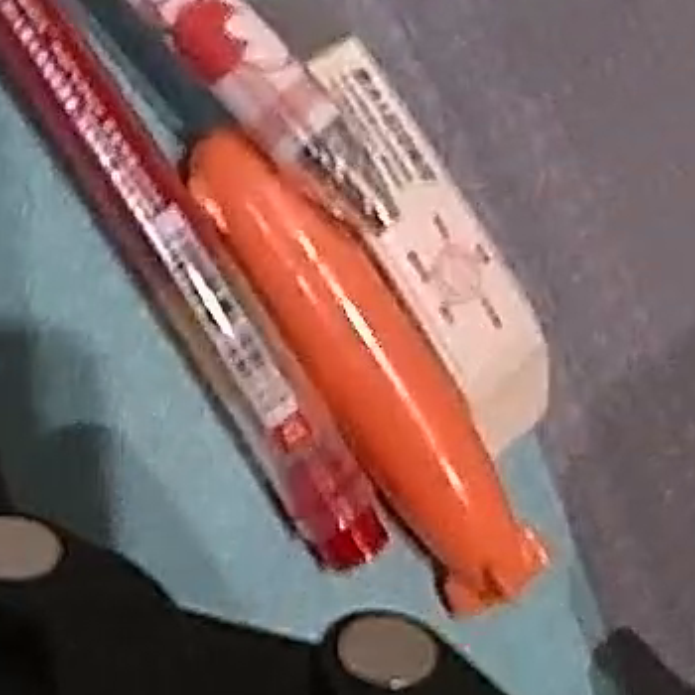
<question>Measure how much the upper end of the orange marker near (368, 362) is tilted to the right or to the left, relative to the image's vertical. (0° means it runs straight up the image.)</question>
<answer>34° left</answer>
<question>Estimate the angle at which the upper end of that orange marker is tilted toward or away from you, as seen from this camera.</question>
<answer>11° toward</answer>
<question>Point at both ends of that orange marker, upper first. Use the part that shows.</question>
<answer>(208, 133) and (516, 595)</answer>
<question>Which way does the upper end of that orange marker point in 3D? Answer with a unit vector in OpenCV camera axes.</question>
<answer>[-0.57, -0.81, -0.16]</answer>
